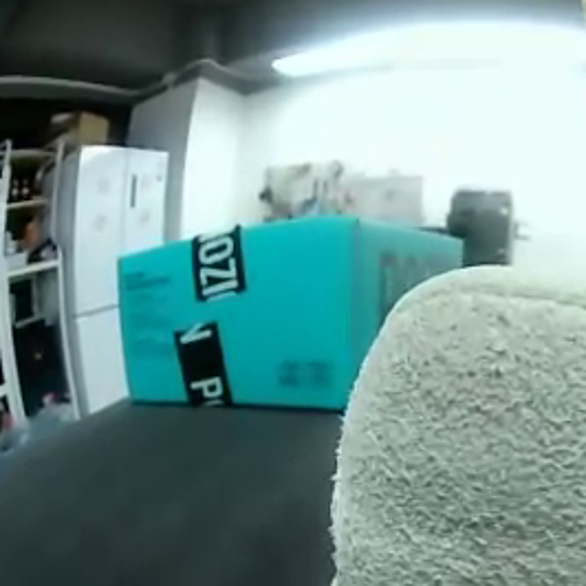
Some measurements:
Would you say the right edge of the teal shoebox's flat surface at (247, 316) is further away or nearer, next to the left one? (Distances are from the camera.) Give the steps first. Normal (right, down, forward): x=-0.50, y=0.08, z=-0.86
Result: Nearer.
